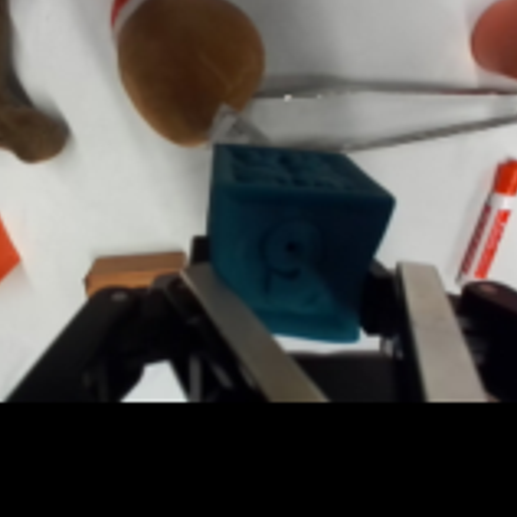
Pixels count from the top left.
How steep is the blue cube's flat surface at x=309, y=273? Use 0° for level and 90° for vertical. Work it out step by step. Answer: Normal (right, down, forward): (0.08, 0.46, -0.89)
Up: (0.10, 0.44, -0.89)
Result: 2°
